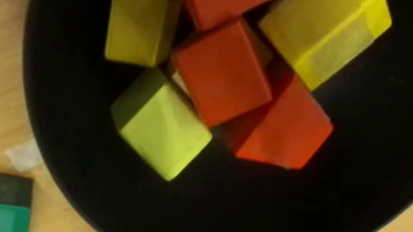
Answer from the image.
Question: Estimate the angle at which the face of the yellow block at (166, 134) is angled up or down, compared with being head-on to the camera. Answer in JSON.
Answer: {"direction": "down", "degrees": 17}

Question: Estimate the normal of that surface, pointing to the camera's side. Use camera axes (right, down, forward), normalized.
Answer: [0.34, 0.24, -0.91]

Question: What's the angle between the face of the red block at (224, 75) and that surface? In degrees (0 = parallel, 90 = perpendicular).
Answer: 21 degrees

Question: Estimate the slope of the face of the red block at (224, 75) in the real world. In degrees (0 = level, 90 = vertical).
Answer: 14 degrees

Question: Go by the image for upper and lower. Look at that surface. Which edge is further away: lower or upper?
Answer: Lower

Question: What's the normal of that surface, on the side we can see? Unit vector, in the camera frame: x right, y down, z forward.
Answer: [0.00, 0.34, -0.94]

